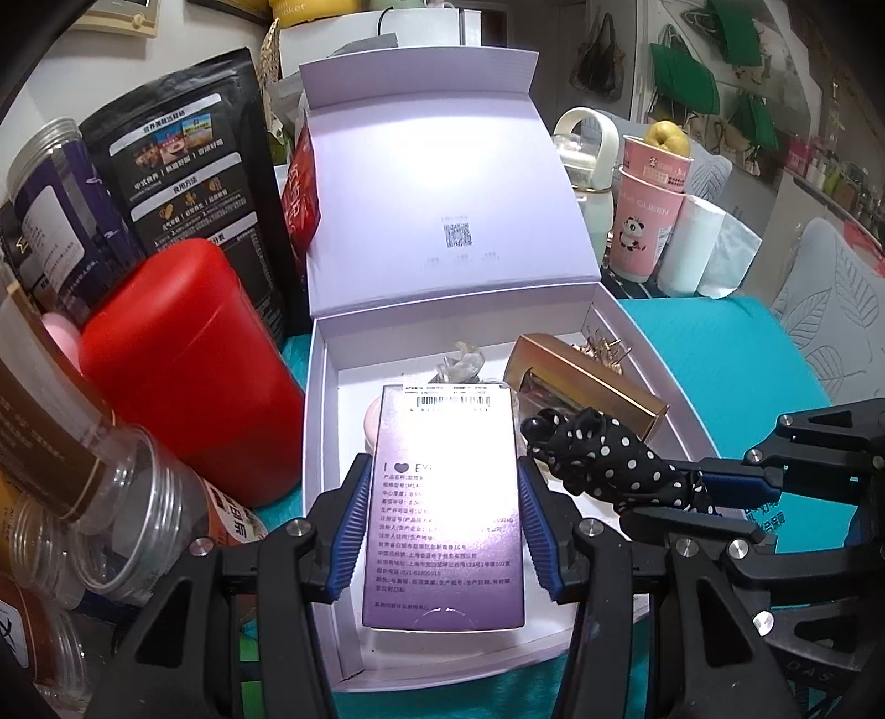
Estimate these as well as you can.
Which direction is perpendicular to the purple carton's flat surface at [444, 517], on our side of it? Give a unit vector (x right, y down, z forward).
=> x=0.03, y=-0.61, z=-0.79
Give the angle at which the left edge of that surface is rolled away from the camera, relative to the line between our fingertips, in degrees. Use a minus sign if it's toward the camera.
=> -1
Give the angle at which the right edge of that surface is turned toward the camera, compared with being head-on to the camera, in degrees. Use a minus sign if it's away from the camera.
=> -2
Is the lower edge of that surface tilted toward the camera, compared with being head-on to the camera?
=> yes
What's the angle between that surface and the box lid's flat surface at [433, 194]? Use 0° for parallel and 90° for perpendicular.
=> 30°
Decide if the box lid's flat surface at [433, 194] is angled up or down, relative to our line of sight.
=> up
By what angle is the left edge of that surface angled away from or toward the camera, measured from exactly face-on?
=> 5° toward
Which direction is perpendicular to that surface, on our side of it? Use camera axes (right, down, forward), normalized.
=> x=0.09, y=-0.12, z=-0.99
